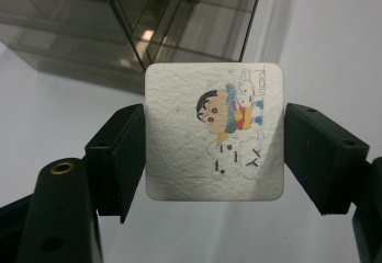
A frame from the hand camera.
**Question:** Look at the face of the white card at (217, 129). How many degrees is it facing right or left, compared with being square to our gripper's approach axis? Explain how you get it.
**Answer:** Normal (right, down, forward): x=-0.08, y=0.01, z=-1.00
Fingers: x=0.03, y=-0.30, z=0.95
Result: 3° left.

